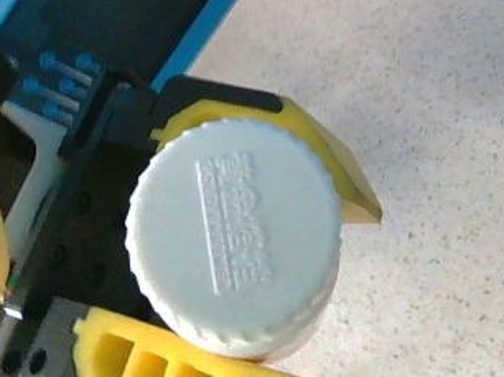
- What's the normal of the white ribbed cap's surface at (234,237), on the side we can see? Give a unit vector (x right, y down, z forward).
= [-0.05, -0.24, -0.97]
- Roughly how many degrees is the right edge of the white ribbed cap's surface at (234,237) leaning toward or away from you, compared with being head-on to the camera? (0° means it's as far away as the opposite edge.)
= 4° toward
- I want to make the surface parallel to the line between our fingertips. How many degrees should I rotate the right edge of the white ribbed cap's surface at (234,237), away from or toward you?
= Turn it 1° away from me
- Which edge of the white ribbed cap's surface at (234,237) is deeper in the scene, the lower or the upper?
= Upper
